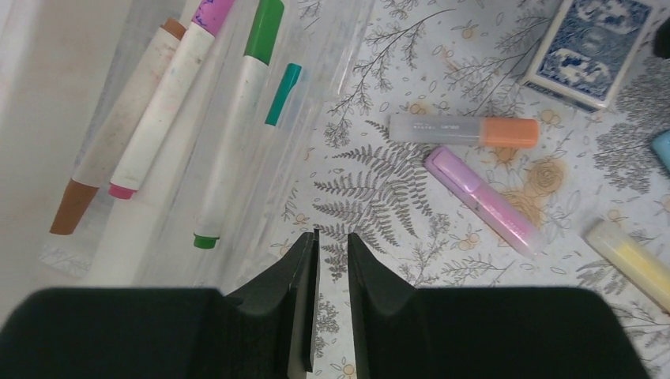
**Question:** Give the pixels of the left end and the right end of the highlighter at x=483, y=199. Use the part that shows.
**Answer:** x=431, y=153 and x=541, y=251

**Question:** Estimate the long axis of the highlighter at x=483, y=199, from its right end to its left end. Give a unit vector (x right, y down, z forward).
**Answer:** [-0.74, -0.67, 0.06]

